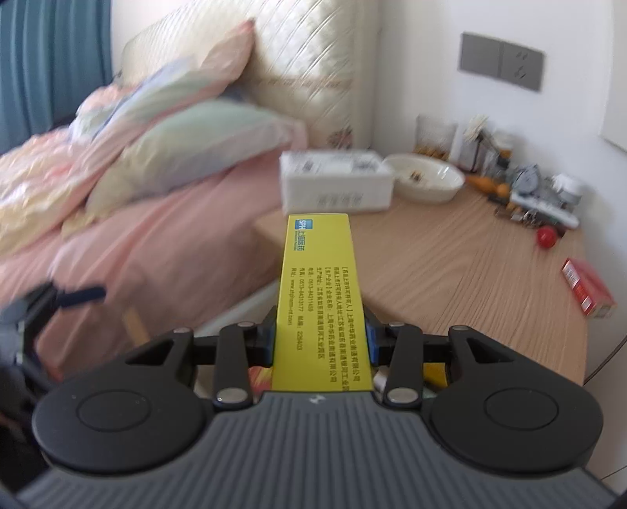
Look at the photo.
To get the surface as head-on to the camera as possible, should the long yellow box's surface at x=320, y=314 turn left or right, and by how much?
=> Turn it right by 2 degrees.
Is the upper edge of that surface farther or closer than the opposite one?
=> Farther.
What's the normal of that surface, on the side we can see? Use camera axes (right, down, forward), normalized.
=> [-0.05, -0.76, -0.64]
